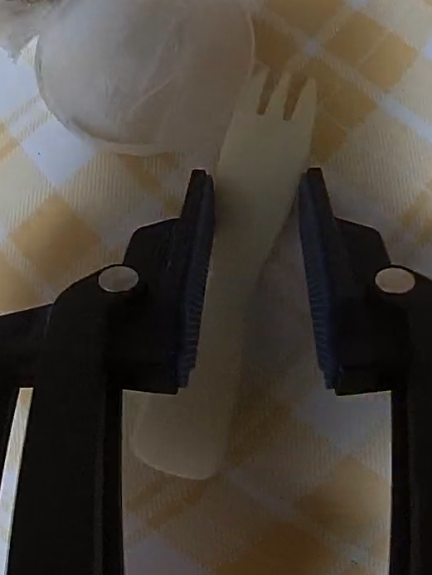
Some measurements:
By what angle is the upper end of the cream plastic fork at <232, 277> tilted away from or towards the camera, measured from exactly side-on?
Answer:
7° away from the camera
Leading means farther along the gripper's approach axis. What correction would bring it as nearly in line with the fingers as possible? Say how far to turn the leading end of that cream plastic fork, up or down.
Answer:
Turn it 43° down
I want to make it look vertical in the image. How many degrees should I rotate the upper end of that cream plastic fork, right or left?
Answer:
Turn it 14° left
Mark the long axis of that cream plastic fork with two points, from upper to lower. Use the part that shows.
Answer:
<282, 72> and <180, 476>
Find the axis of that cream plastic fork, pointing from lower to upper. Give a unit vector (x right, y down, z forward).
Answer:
(0.25, -0.97, 0.07)
